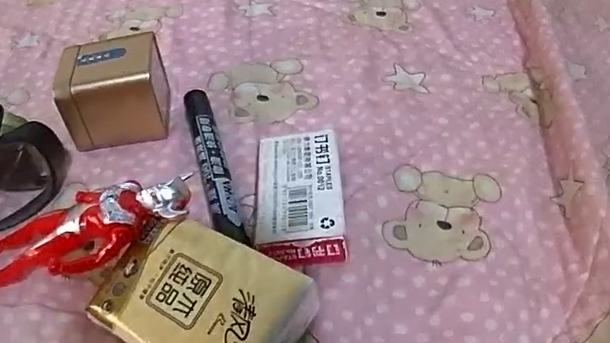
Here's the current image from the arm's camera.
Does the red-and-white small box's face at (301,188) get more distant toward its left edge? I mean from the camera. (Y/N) Y
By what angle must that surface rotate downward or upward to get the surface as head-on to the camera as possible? turn it 46 degrees down
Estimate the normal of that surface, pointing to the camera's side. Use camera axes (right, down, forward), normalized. [-0.17, -0.73, -0.66]
